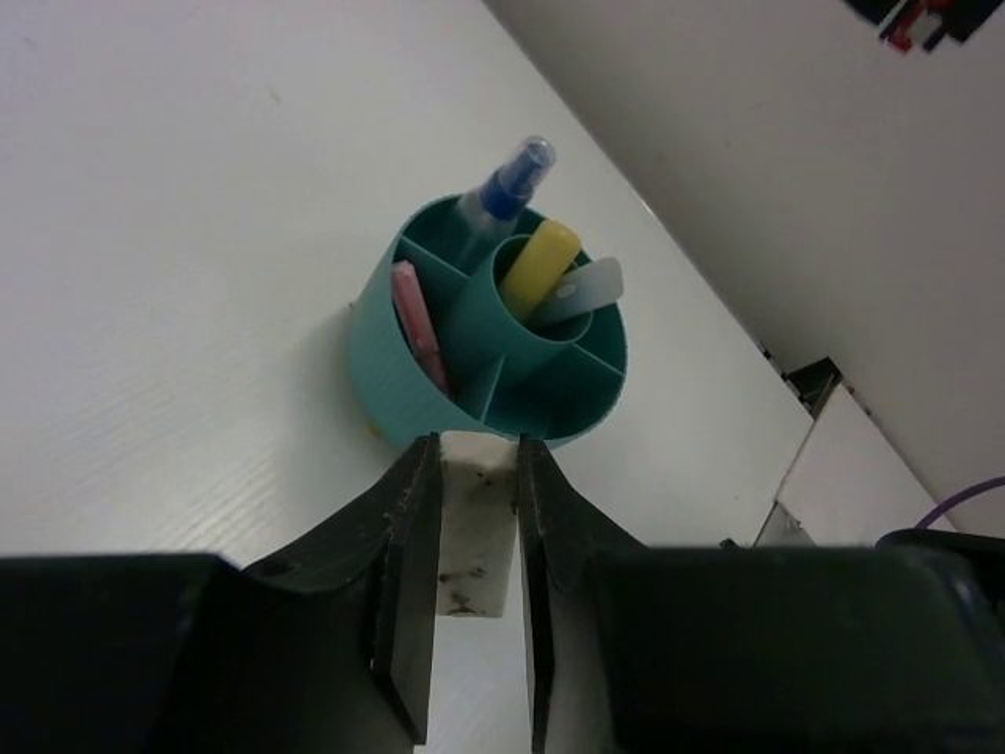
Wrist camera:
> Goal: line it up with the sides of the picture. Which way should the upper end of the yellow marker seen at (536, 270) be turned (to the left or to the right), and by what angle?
Turn it to the left by 35°.
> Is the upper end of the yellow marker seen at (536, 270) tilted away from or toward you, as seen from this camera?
Toward me.
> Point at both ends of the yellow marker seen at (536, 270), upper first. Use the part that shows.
(567, 227) and (507, 313)
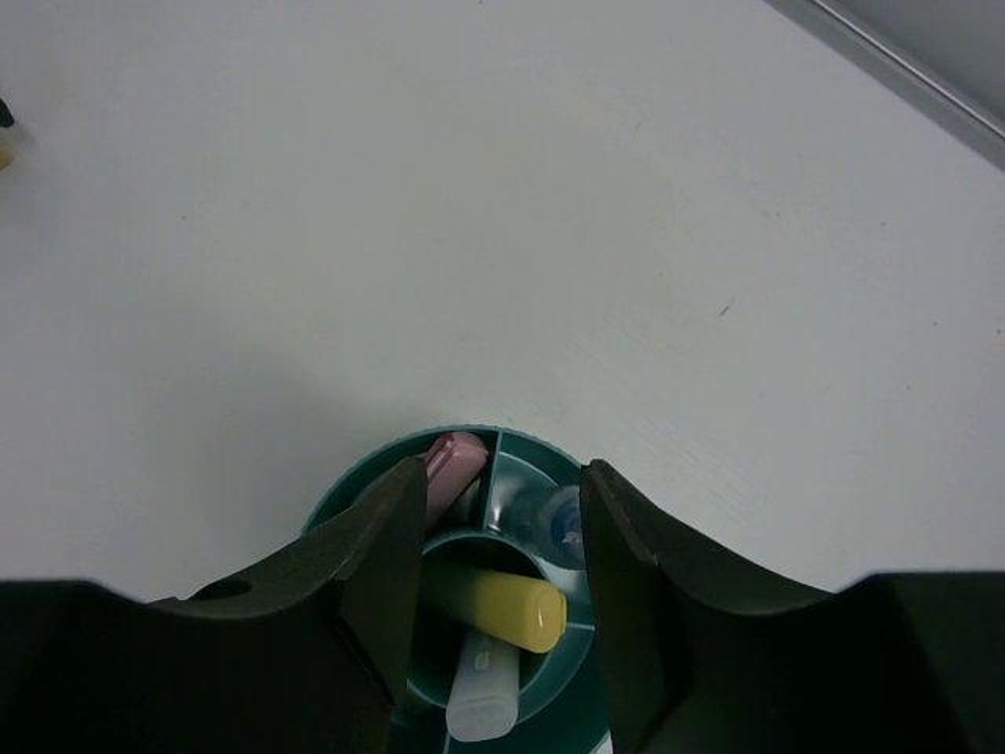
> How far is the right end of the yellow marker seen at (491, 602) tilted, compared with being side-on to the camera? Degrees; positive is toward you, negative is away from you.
50
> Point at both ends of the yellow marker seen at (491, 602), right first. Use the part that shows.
(565, 628) and (418, 577)
